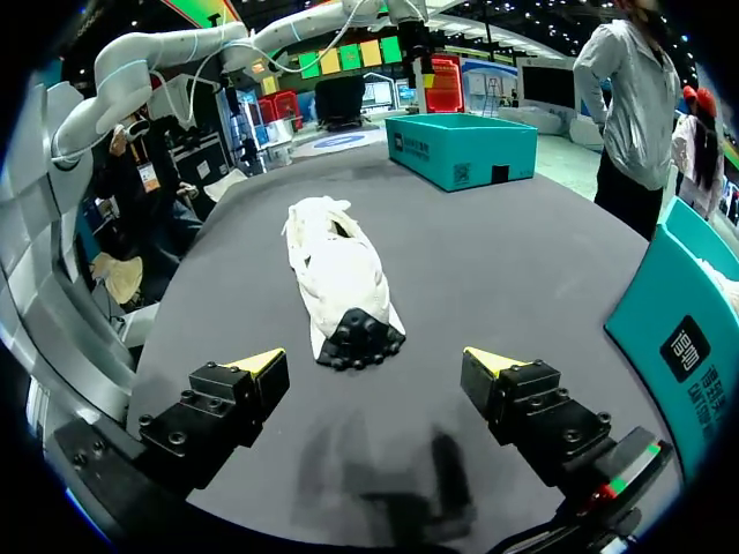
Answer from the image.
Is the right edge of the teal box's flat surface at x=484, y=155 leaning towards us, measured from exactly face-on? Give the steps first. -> Normal (right, down, forward): (0.28, 0.62, -0.73)
Result: No
